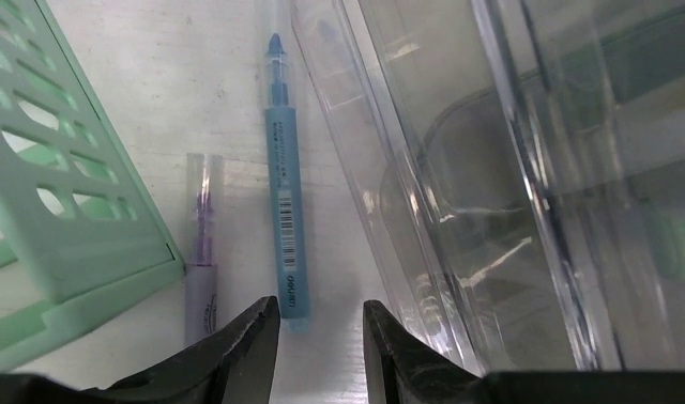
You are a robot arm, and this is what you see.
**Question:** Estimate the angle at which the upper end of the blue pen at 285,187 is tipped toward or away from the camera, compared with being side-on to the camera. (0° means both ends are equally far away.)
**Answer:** away by 8°

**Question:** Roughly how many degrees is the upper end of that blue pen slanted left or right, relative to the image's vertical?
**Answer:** left by 4°

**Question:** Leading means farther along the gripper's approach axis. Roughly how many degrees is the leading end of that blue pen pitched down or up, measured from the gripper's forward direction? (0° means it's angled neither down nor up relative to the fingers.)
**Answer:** up by 42°

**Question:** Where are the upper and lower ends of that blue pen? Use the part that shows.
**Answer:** 274,32 and 295,325

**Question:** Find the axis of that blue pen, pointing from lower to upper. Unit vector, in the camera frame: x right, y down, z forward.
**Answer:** (-0.07, -0.99, 0.09)

